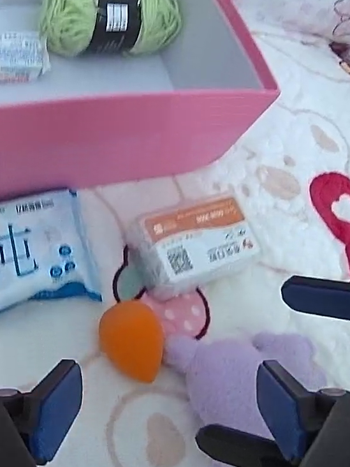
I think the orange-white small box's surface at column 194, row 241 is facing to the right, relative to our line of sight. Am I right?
Yes
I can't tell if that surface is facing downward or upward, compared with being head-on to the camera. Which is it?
Upward
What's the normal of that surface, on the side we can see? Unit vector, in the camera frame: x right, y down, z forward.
[0.37, -0.39, -0.84]
